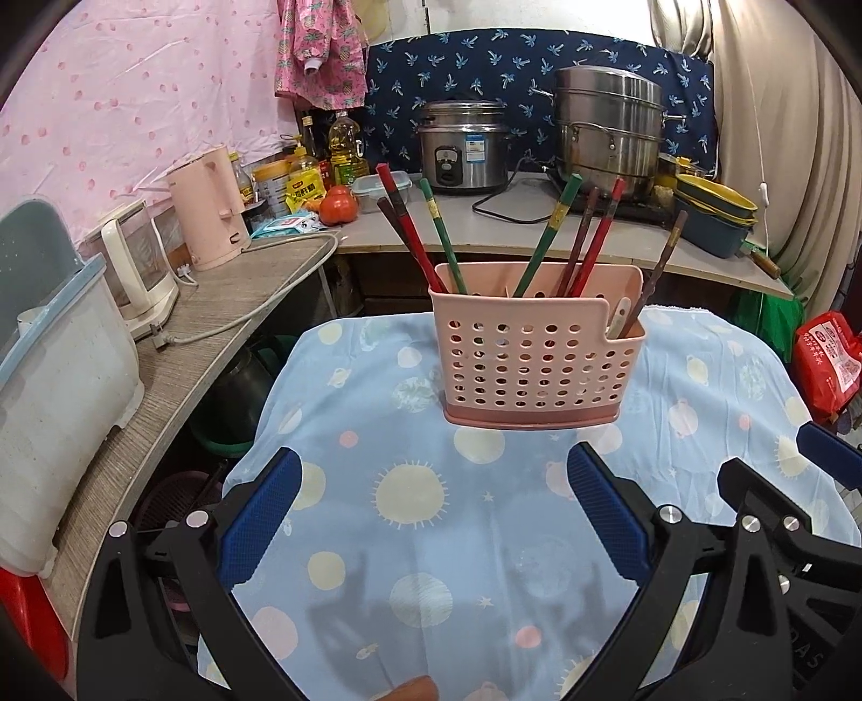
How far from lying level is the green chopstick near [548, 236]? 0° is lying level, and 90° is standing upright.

70 degrees

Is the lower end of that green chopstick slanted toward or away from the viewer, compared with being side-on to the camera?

away

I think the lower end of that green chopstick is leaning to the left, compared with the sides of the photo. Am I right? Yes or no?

yes

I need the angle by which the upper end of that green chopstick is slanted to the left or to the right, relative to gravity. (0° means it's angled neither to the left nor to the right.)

right by 20 degrees

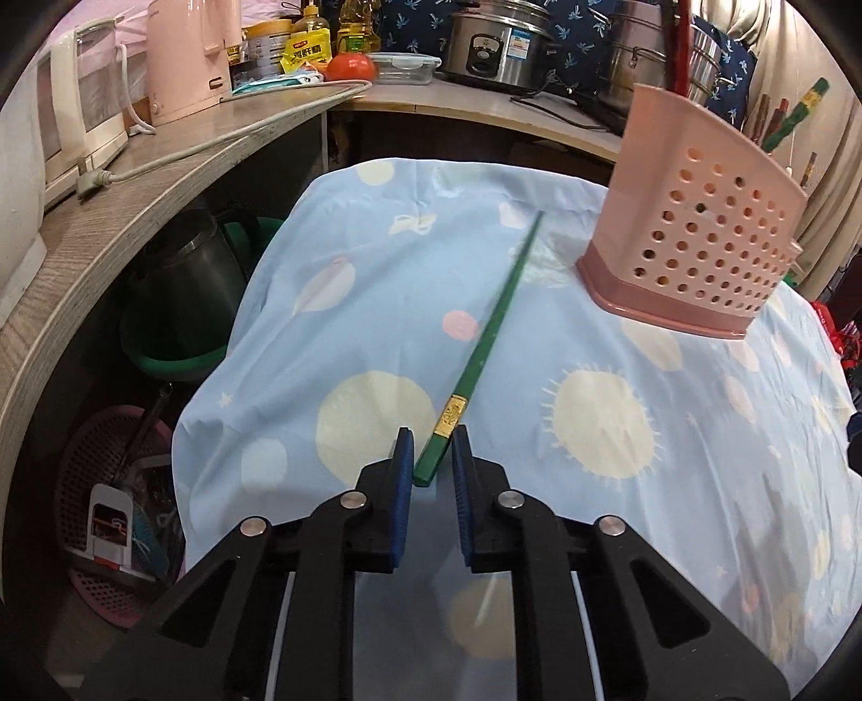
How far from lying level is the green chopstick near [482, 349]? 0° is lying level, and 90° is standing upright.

1 degree

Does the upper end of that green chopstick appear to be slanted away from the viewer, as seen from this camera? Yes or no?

yes

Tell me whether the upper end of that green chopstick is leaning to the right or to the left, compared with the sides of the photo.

right

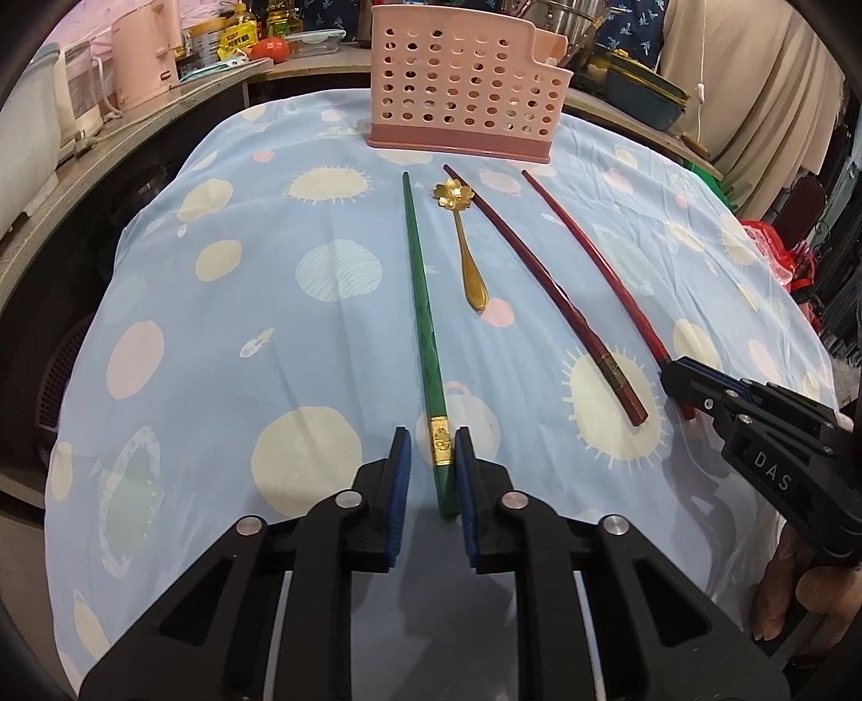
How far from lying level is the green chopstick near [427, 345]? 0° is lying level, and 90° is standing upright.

1 degree

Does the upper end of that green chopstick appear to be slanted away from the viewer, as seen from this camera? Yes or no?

yes

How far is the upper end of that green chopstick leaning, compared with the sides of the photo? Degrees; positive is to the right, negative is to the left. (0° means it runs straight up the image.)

-8

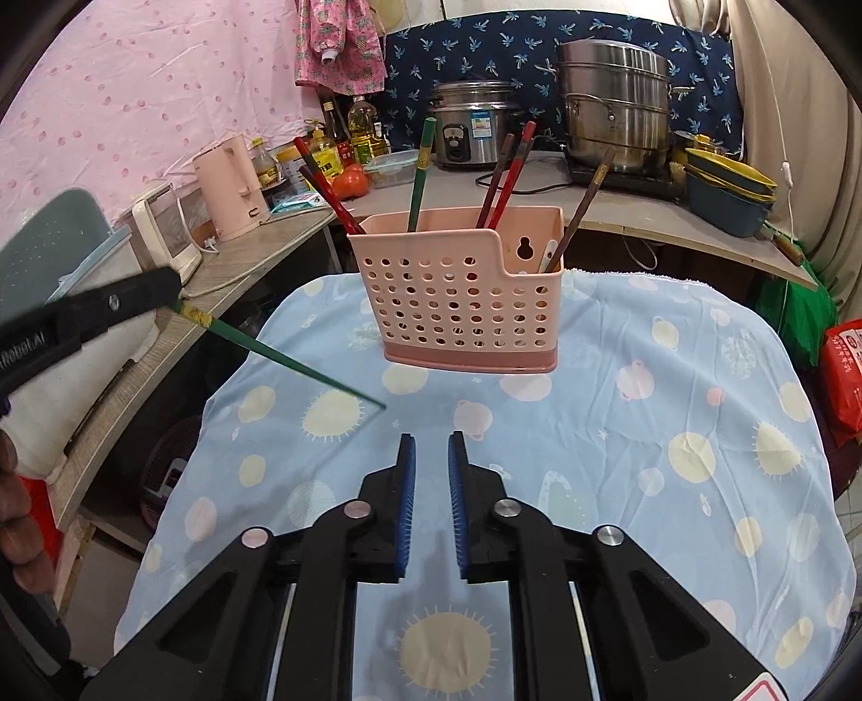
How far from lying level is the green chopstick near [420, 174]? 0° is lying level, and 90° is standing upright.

69 degrees

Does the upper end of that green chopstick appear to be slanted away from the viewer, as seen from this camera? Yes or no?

no

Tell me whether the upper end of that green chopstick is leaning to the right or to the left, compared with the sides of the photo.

right

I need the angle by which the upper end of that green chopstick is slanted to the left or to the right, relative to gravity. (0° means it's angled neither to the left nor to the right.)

right by 18 degrees

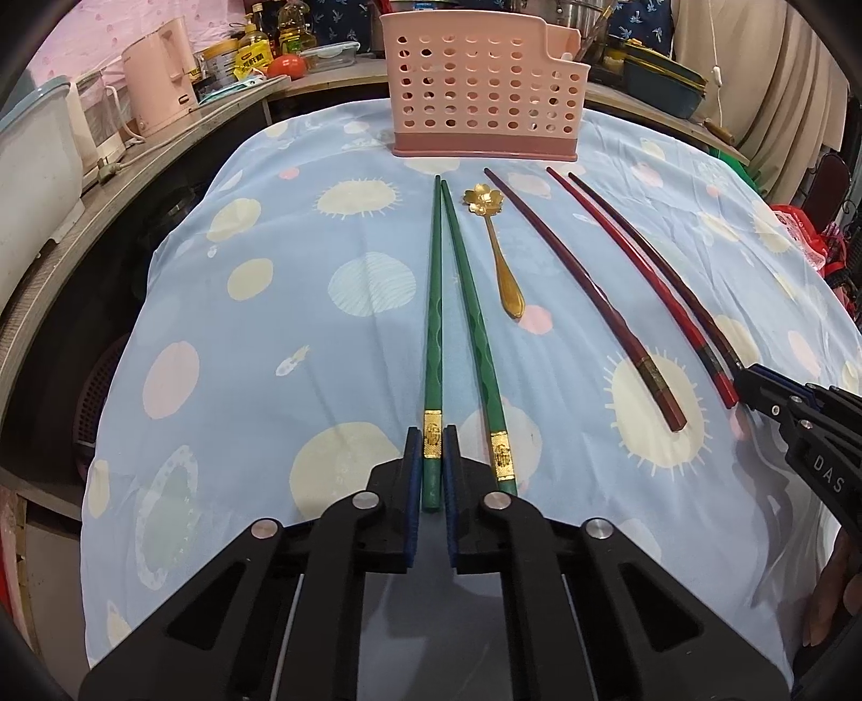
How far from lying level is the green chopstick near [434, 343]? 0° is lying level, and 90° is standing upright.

1 degree

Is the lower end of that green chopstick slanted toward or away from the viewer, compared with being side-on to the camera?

toward

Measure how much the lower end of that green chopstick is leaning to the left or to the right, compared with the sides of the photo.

left by 1 degree

